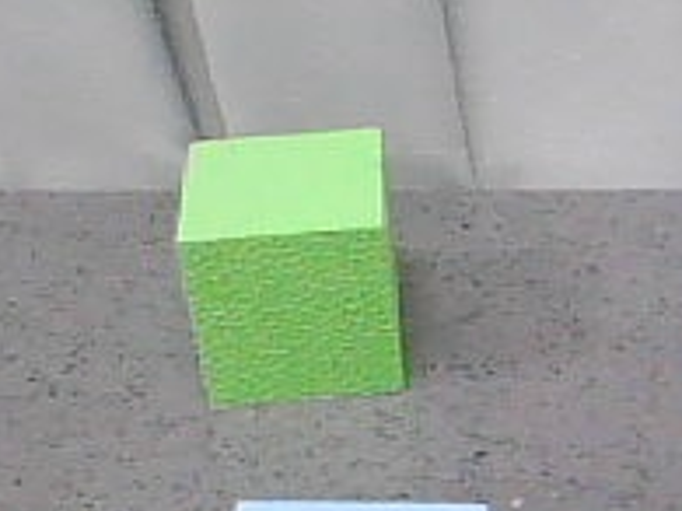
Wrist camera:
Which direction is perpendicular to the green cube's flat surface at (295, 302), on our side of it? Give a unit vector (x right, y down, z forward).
[0.01, 0.52, -0.85]
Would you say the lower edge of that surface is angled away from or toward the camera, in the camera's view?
Away.
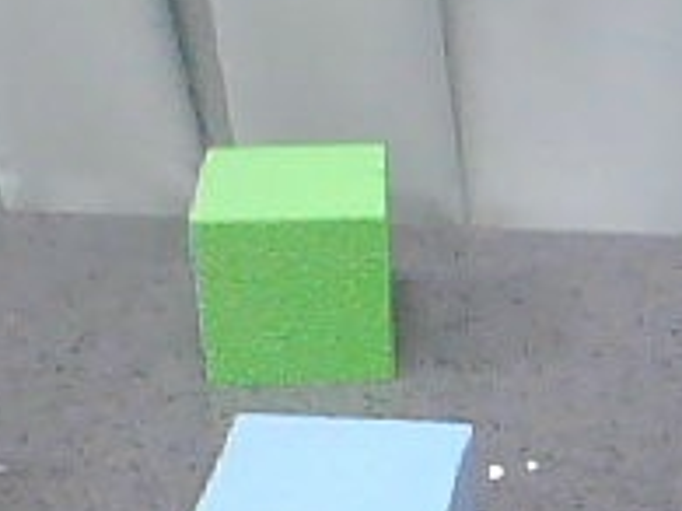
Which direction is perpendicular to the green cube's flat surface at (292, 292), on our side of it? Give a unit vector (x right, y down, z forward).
[0.00, 0.44, -0.90]
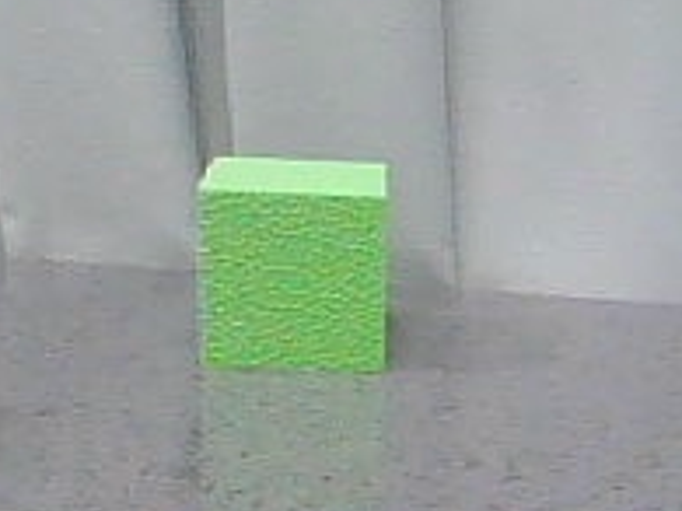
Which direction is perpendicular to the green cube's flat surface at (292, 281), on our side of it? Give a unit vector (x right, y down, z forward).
[0.00, 0.24, -0.97]
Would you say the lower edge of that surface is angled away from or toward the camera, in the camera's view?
Away.
